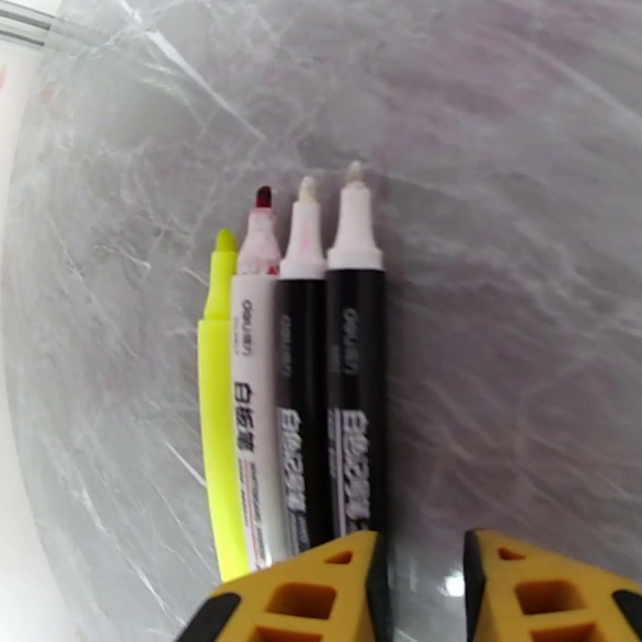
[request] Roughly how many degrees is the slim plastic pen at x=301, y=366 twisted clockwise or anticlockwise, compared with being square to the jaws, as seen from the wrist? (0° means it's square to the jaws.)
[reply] 0 degrees
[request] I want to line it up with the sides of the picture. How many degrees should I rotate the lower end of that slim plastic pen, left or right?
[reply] 0 degrees
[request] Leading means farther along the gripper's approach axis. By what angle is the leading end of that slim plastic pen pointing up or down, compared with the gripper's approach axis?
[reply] 61 degrees up
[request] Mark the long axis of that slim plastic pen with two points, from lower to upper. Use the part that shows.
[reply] x=310, y=553 and x=308, y=176
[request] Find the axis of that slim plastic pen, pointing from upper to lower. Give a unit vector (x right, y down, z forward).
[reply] [-0.01, 1.00, -0.02]
